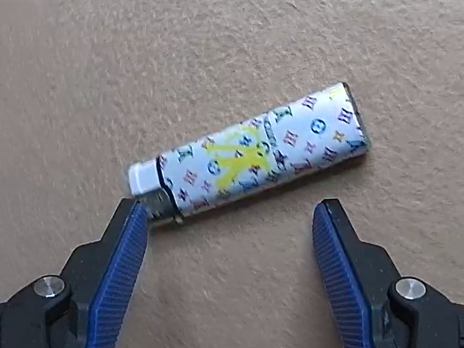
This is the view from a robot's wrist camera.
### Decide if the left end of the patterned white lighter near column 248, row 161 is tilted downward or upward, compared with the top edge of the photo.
Down.

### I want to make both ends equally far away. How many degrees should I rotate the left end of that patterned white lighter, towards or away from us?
Turn it 19 degrees towards us.

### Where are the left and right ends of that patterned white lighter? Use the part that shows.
column 134, row 203 and column 360, row 116

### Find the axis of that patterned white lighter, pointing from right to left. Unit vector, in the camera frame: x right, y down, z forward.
[-0.88, 0.33, 0.34]

